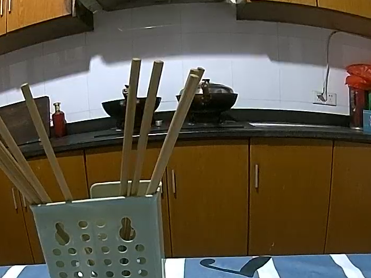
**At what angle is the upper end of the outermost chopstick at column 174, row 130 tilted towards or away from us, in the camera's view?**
21° towards us

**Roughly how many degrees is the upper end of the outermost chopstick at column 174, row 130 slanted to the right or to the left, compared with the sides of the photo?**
21° to the right

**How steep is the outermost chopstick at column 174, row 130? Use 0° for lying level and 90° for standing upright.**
62°

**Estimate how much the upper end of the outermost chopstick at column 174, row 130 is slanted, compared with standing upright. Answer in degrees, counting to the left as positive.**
-22

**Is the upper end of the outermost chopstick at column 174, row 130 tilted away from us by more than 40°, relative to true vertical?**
No

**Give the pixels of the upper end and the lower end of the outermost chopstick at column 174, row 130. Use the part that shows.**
column 199, row 67 and column 150, row 195

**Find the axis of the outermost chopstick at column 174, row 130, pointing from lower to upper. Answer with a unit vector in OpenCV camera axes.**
x=0.34, y=-0.87, z=-0.36

